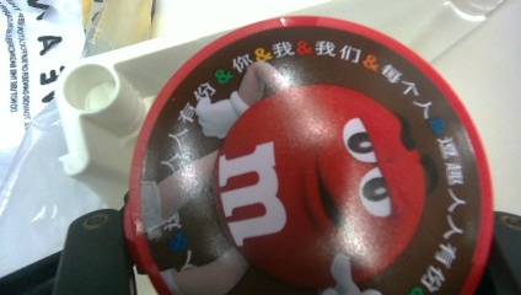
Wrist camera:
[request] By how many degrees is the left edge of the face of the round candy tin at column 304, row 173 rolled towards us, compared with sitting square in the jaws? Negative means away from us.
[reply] -1
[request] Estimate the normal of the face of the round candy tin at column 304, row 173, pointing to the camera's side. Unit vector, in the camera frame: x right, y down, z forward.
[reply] [-0.01, -0.13, -0.99]
